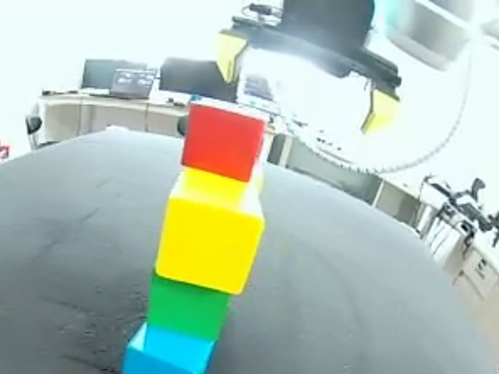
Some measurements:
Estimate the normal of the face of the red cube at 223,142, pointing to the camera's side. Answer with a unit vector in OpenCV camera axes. (-0.03, 0.21, -0.98)
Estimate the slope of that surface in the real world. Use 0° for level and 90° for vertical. 88°
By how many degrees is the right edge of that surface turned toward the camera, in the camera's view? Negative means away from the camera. 5
